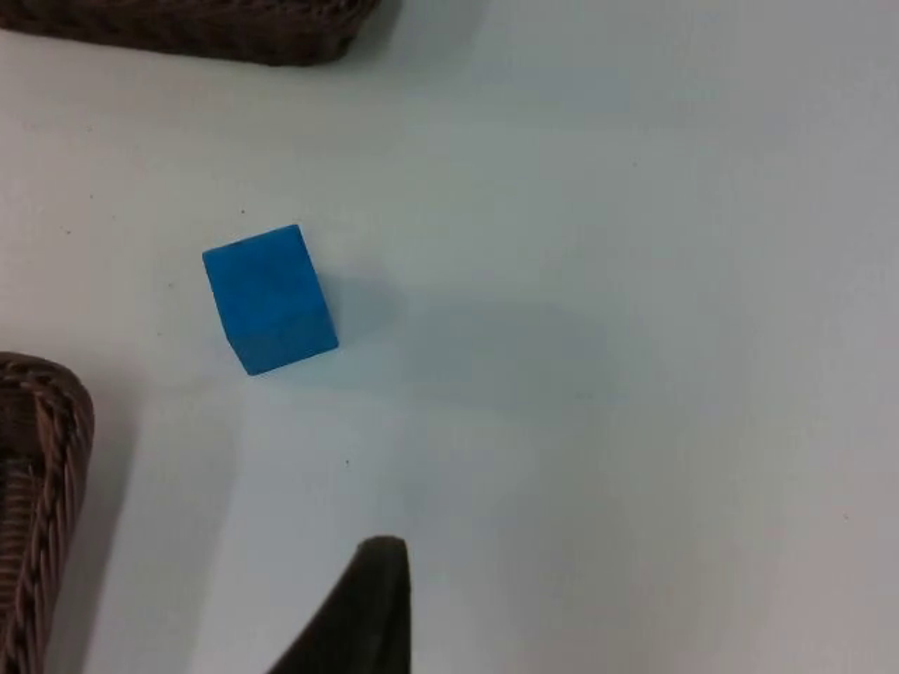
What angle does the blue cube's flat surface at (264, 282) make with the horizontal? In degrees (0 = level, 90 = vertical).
1°
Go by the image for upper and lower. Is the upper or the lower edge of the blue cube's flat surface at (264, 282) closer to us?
Lower
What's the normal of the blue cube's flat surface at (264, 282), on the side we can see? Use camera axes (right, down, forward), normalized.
[-0.01, -0.43, -0.90]
